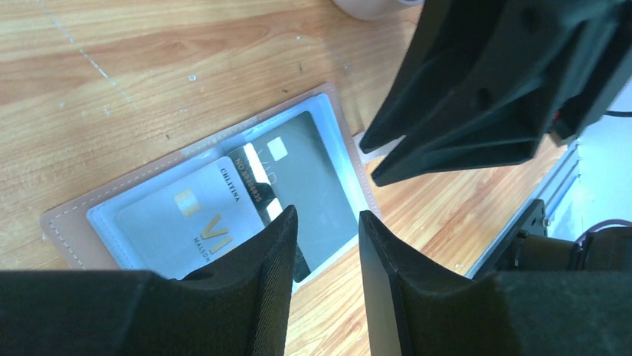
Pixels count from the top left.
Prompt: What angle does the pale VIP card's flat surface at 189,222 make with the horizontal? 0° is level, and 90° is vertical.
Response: 2°

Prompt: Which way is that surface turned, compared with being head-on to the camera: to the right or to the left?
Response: to the right

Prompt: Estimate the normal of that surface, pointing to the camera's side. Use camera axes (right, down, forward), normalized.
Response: [0.59, 0.04, -0.80]

